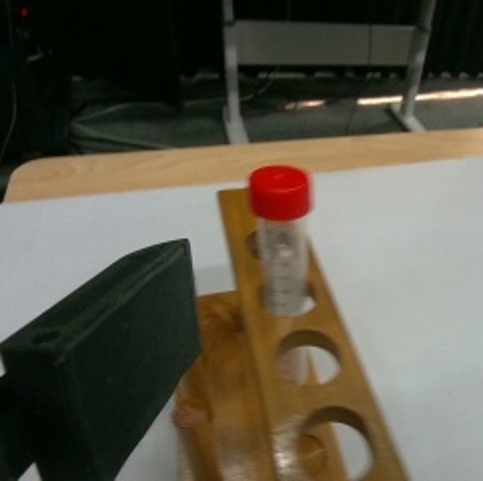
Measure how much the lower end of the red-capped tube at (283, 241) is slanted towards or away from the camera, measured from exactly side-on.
40 degrees away.

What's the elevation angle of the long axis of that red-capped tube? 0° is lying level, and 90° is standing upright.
86 degrees.

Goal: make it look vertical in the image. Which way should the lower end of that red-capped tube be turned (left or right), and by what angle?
Turn it 3 degrees left.

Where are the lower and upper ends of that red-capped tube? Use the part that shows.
(286, 316) and (279, 165)

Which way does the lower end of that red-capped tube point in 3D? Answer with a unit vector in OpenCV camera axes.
[0.09, 0.78, 0.62]

